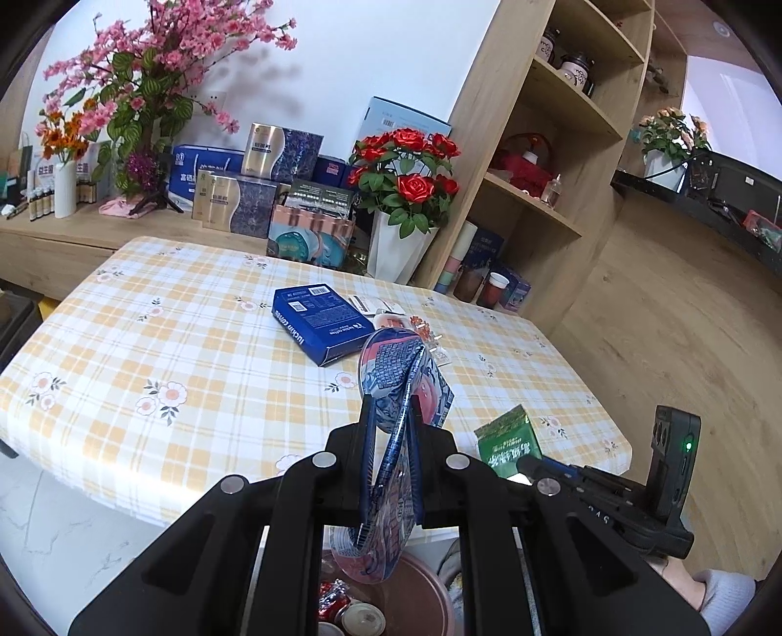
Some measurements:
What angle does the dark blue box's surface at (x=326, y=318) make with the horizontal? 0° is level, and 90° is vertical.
1°.
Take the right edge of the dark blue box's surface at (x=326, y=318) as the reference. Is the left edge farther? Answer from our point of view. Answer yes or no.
No.
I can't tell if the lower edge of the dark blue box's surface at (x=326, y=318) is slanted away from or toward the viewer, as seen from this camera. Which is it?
Toward.
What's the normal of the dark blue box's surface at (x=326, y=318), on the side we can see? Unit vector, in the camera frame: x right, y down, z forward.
x=0.32, y=-0.82, z=-0.47
